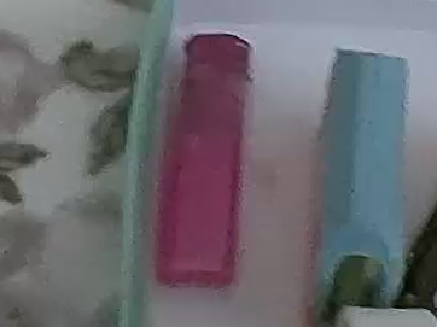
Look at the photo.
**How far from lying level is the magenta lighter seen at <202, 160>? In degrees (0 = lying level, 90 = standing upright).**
2 degrees.

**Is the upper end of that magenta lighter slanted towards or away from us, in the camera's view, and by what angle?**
Away by 33 degrees.

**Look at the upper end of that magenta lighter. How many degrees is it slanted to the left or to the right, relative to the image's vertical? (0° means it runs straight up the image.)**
Right by 7 degrees.

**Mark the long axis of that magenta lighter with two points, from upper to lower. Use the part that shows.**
<221, 32> and <189, 288>

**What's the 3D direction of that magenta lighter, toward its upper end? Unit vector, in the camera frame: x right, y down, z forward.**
(0.09, -0.85, 0.52)

